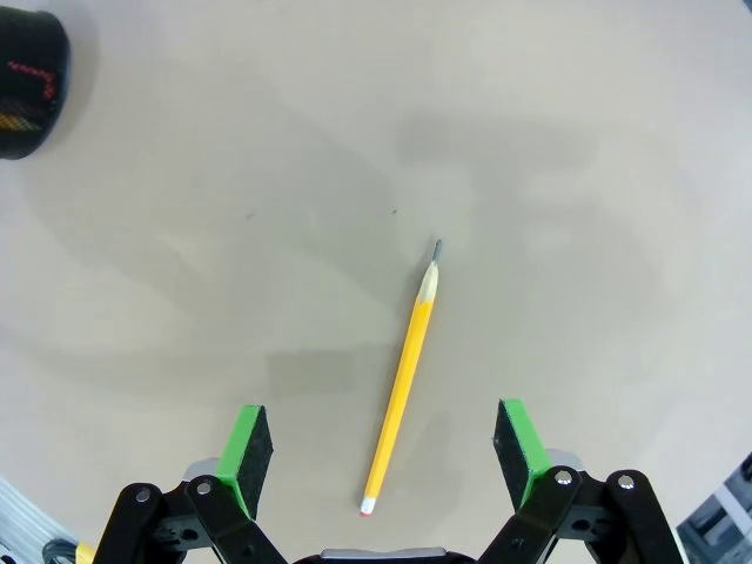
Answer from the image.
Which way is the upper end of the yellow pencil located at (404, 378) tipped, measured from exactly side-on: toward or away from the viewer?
Toward the viewer

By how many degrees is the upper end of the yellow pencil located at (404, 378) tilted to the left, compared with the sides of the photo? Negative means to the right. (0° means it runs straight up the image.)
-15

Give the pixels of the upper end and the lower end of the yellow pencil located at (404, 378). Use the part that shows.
(440, 240) and (364, 515)

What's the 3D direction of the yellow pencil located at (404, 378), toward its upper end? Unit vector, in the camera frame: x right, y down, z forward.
(0.20, -0.93, -0.30)

